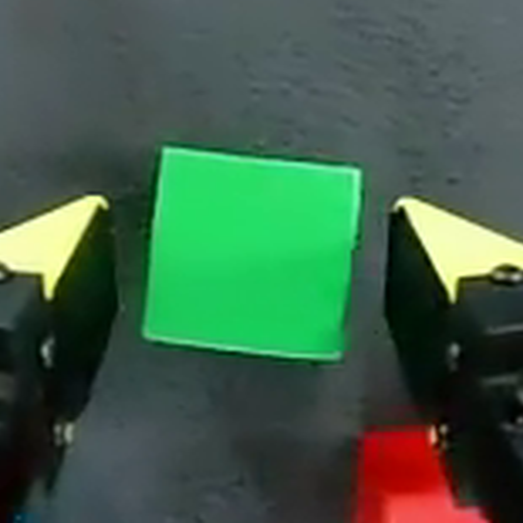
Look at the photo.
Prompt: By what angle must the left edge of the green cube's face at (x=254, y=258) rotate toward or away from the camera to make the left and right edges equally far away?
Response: turn it away from the camera by 1 deg

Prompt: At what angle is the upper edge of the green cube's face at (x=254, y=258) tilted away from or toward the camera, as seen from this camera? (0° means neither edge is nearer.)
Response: toward the camera by 8 deg

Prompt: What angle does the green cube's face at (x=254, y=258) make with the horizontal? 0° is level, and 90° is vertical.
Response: 1 deg

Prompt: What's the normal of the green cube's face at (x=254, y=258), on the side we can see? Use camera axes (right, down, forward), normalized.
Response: x=0.02, y=0.14, z=-0.99

